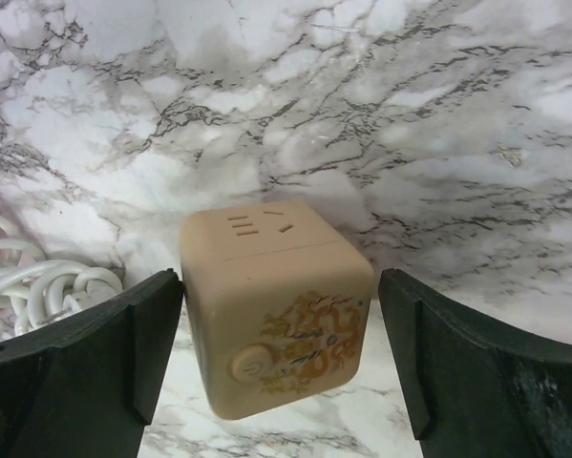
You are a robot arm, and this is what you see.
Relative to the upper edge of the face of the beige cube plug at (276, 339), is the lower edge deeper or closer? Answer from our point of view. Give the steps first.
Normal (right, down, forward): [0.31, 0.39, -0.87]
Result: Deeper
